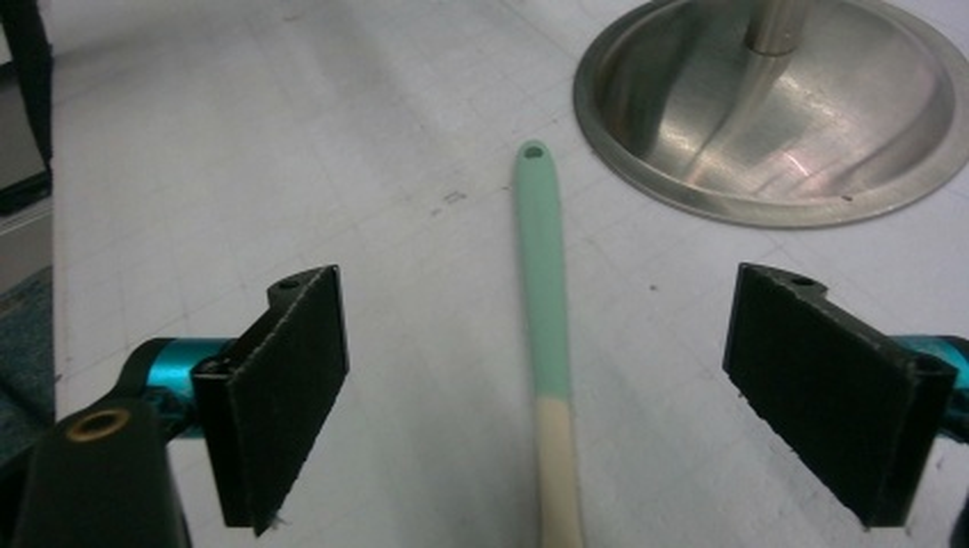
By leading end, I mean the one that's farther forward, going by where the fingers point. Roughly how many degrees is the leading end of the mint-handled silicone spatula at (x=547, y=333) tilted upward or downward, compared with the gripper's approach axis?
upward by 40 degrees

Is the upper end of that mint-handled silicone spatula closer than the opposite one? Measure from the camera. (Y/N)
N

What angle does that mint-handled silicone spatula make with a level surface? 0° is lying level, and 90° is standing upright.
1 degree

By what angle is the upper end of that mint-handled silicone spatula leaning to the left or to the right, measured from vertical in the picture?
to the left by 4 degrees

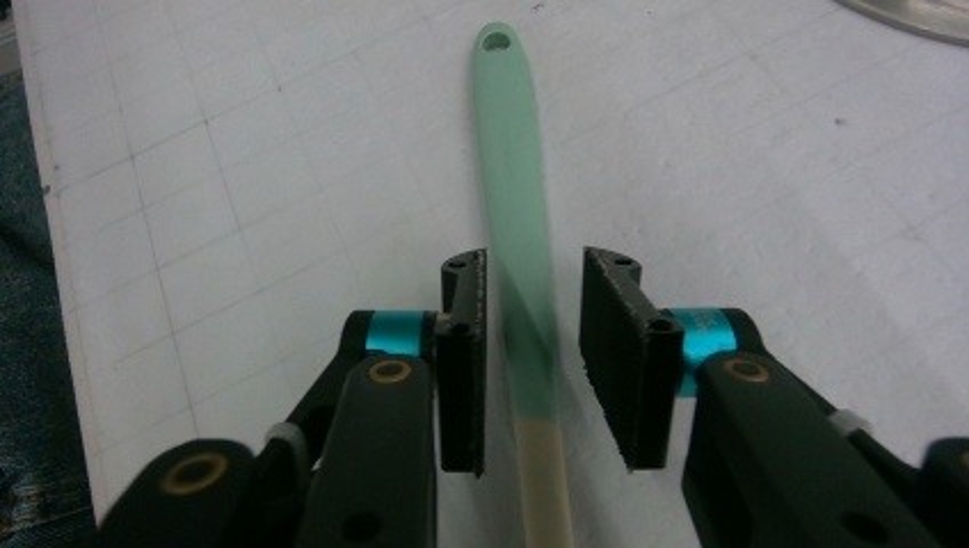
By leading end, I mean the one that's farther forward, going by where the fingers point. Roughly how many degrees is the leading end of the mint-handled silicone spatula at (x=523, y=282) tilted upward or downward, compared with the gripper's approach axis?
upward by 52 degrees

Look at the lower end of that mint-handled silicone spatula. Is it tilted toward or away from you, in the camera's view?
toward me

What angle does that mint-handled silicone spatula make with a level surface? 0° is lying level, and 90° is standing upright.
0 degrees

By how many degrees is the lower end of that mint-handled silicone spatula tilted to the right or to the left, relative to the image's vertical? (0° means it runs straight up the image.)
to the right by 6 degrees

